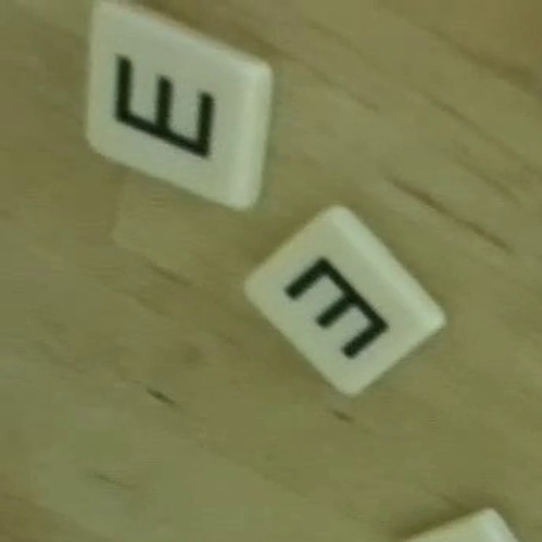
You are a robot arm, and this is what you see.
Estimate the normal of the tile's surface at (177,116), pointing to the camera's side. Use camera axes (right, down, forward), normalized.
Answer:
(-0.52, 0.27, -0.81)
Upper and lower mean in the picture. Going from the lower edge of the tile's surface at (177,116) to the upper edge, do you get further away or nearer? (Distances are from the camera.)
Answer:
Nearer
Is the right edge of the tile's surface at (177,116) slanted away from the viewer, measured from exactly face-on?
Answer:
No
